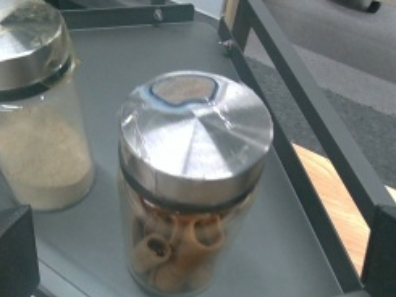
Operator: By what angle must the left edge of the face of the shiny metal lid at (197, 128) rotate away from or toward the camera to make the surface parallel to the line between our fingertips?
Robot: Turn it away from the camera by 1°
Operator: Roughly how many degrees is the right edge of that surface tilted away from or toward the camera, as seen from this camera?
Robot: Away from the camera by 7°
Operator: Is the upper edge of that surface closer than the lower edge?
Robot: No
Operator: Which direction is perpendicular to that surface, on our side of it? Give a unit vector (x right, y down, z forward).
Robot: (0.09, -0.66, -0.75)
